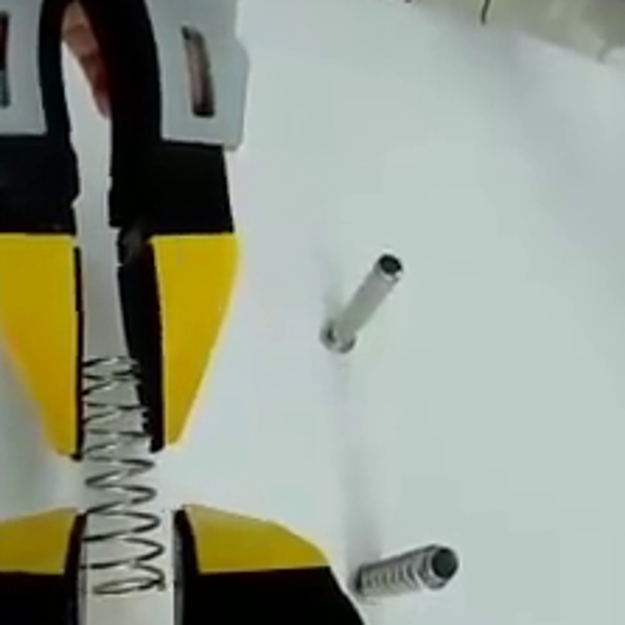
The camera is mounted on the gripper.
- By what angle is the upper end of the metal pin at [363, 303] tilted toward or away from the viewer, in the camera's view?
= 51 deg toward
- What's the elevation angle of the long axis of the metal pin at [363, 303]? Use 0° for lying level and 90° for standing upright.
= 88 deg
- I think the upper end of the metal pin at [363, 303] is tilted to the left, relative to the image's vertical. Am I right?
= no
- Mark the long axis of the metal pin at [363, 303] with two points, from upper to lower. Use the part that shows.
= [396, 258] and [328, 348]
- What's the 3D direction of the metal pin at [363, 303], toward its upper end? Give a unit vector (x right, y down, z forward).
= (0.33, -0.49, -0.81)
